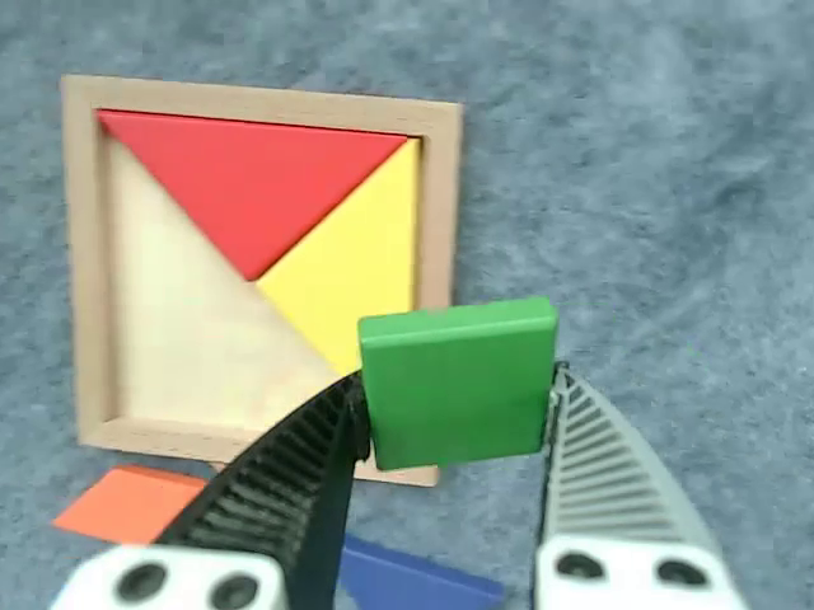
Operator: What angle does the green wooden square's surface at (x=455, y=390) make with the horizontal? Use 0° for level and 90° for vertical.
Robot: 22°
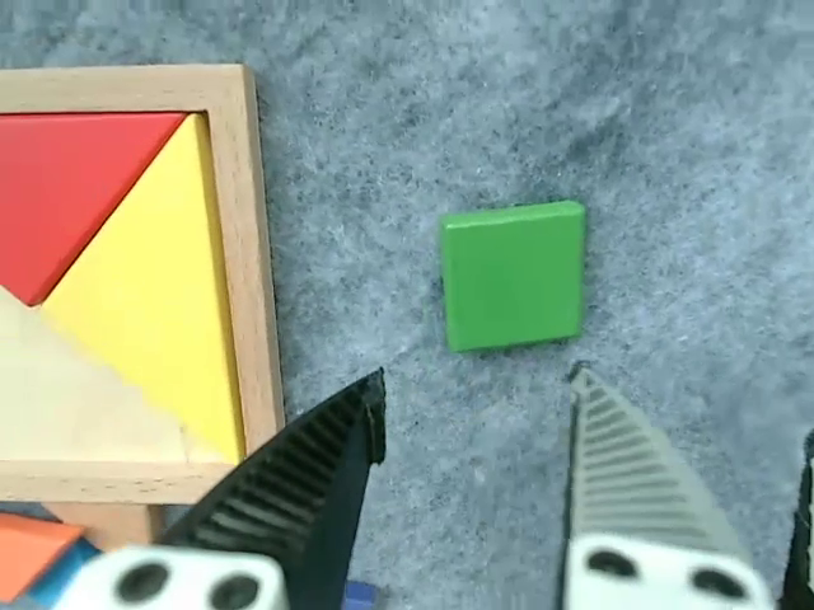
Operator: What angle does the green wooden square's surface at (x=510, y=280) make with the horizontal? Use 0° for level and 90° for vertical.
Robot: 1°
